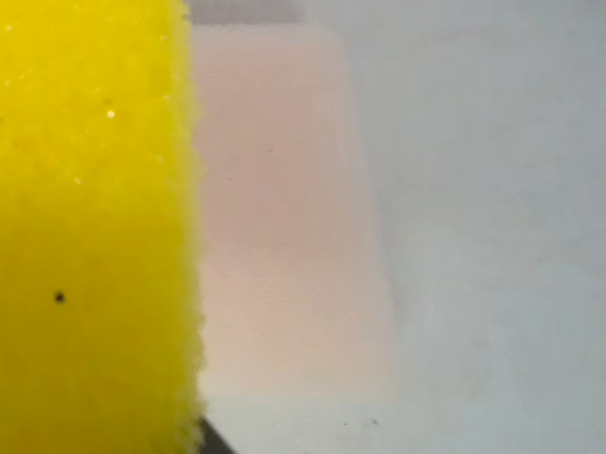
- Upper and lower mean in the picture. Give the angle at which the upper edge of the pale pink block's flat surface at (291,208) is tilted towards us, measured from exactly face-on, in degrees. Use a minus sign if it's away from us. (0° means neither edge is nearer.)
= -11
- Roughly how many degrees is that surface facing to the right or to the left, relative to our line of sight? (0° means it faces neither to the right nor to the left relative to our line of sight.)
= right by 23 deg
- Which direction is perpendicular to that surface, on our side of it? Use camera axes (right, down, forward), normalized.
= (0.39, -0.15, -0.91)
